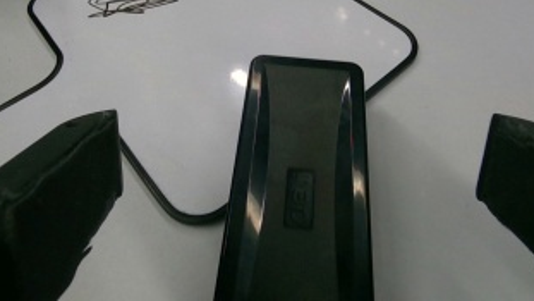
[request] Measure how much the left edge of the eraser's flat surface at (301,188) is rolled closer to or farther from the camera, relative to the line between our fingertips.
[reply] Farther from the camera by 3 degrees.
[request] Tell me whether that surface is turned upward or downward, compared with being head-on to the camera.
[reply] Upward.
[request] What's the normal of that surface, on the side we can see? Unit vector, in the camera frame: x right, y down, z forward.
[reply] x=-0.02, y=-0.43, z=-0.90
